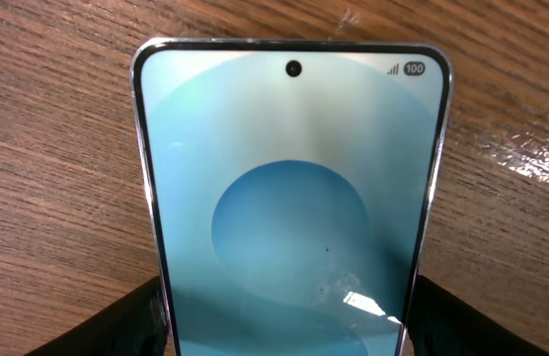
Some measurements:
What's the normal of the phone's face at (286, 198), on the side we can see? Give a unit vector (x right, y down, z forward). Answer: x=-0.02, y=0.29, z=-0.96
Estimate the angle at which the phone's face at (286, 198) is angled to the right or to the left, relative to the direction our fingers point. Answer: to the right by 2 degrees
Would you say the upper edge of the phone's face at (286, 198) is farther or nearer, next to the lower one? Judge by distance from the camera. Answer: nearer
